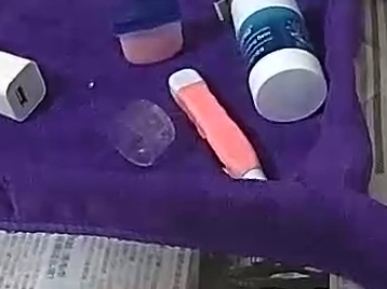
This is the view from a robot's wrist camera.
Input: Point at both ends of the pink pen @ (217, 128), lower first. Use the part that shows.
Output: (258, 184) and (176, 71)
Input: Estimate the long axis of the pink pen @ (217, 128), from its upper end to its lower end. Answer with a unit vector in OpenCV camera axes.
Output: (0.43, 0.64, -0.64)
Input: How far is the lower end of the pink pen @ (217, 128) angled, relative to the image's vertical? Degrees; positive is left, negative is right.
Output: -36
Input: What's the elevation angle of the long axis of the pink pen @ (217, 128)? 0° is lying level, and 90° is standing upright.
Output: 1 degree
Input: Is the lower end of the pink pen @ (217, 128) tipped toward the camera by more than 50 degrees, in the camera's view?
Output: No
